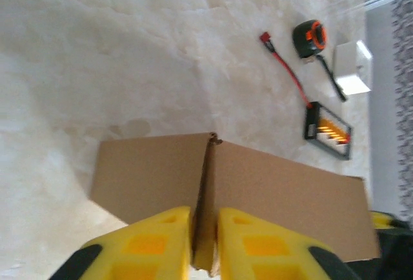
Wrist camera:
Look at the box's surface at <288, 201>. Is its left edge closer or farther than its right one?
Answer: closer
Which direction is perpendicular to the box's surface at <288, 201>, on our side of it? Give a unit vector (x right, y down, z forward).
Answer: x=0.59, y=-0.22, z=-0.78
